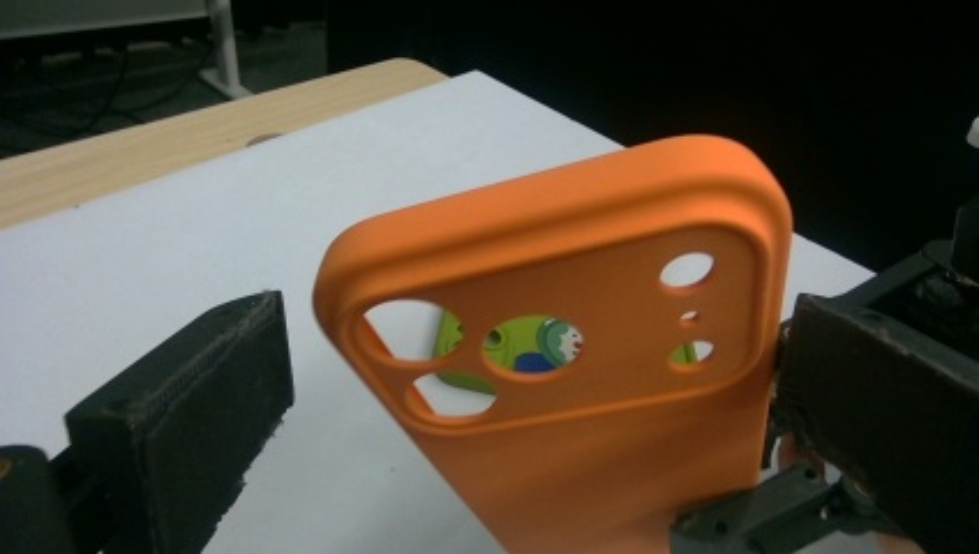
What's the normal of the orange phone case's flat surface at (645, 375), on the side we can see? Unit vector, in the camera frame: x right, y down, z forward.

[0.03, 0.64, -0.77]

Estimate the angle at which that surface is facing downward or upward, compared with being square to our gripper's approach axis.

down by 22 deg

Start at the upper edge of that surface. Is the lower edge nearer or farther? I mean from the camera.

farther

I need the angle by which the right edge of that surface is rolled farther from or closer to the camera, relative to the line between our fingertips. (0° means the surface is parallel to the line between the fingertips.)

farther by 2 deg

